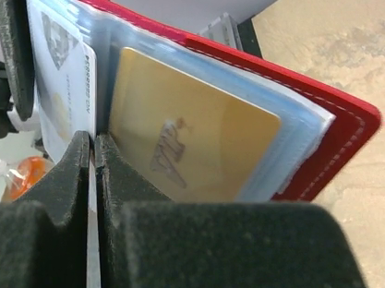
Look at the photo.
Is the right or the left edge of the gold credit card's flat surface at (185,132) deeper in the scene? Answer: left
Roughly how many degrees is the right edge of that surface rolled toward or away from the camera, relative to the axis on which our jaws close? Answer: 33° toward
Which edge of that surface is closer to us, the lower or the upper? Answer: upper
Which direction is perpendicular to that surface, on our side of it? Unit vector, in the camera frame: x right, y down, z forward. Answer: x=-0.35, y=0.55, z=-0.76
